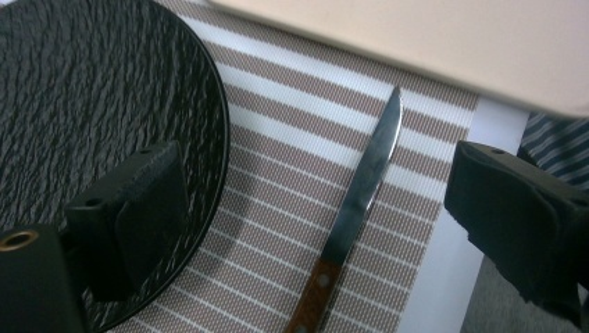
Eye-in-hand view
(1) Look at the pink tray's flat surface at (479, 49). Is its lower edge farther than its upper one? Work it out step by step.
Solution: Normal (right, down, forward): (-0.10, -0.16, -0.98)
Result: no
